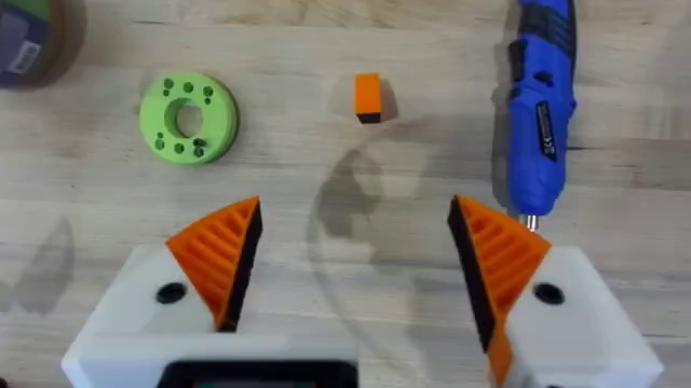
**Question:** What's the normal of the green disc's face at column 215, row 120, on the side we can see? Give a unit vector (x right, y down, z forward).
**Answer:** (-0.09, 0.10, -0.99)

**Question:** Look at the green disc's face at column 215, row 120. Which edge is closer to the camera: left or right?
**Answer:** Right.

